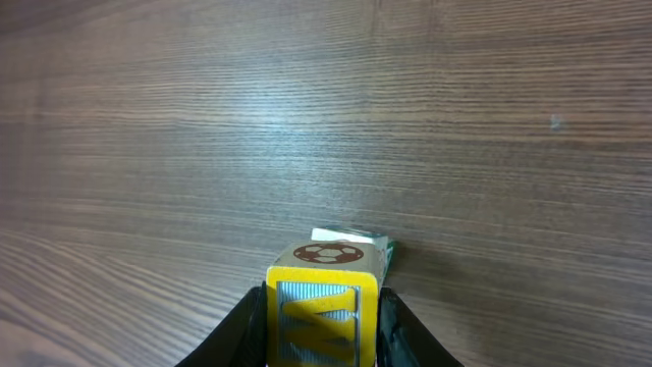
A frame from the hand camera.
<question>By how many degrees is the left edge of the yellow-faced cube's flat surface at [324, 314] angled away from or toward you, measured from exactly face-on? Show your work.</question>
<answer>Normal (right, down, forward): x=-0.10, y=0.05, z=-0.99
Result: 7° away from me</answer>
